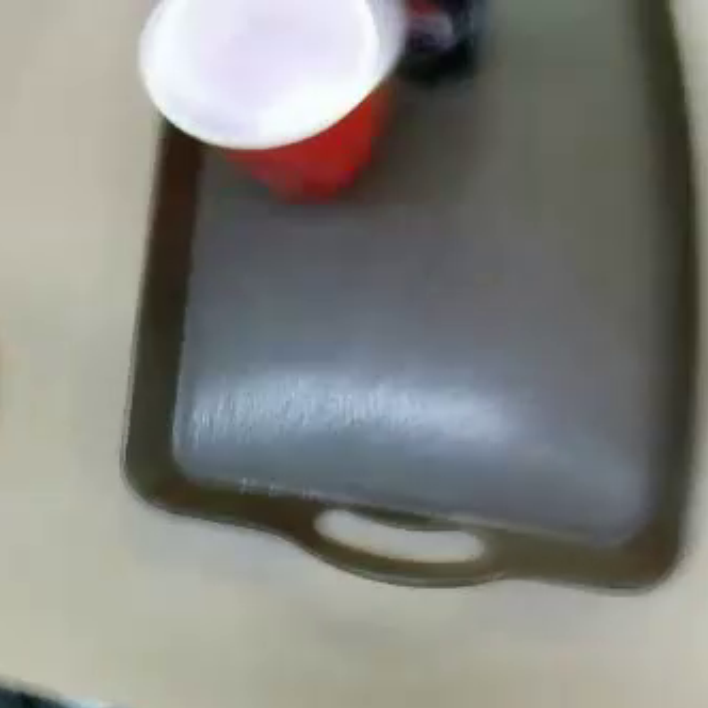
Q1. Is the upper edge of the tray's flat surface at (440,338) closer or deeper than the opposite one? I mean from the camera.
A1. Deeper.

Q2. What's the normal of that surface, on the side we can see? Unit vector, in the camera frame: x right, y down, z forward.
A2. x=-0.05, y=-0.15, z=-0.99

